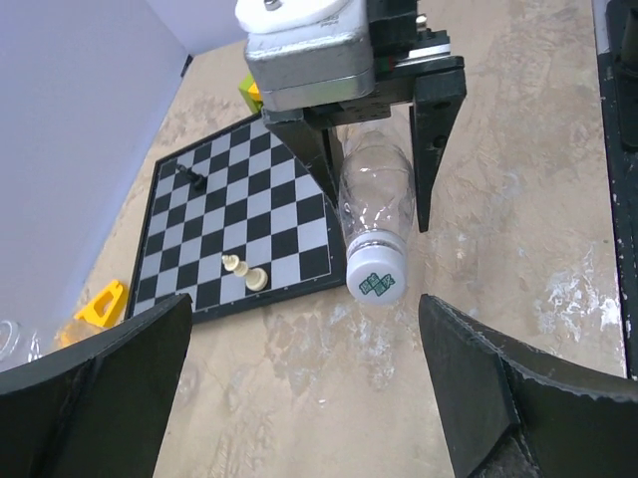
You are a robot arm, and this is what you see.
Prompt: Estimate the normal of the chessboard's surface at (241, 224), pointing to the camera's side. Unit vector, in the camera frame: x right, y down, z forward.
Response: [-0.44, -0.45, -0.78]

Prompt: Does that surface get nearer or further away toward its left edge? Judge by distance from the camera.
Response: further away

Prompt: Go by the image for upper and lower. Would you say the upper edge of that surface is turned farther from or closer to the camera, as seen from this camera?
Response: farther

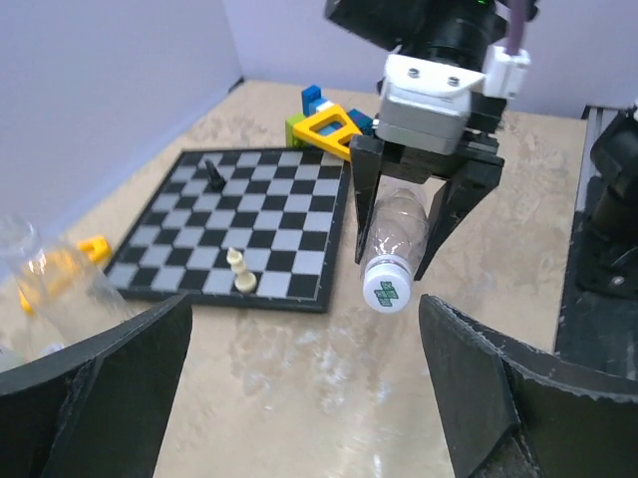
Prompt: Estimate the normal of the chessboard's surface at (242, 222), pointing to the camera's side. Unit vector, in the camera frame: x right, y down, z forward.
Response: [-0.14, -0.67, -0.73]

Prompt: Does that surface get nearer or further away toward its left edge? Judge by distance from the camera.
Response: further away

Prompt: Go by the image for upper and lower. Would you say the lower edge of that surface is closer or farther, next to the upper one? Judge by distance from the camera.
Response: closer

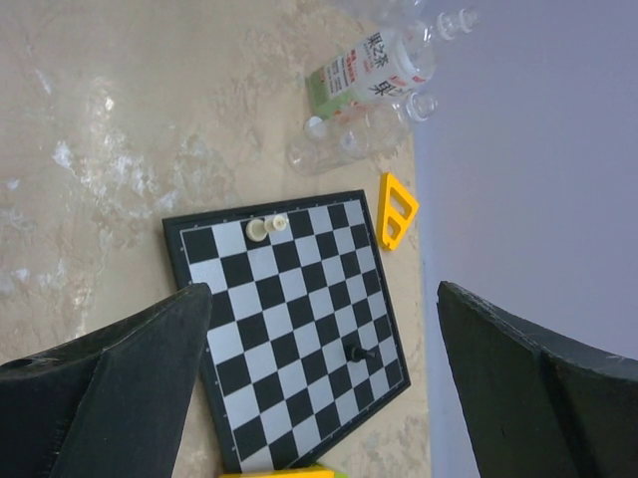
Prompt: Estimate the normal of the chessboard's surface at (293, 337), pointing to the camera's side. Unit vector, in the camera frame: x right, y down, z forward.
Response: [0.66, -0.16, -0.73]

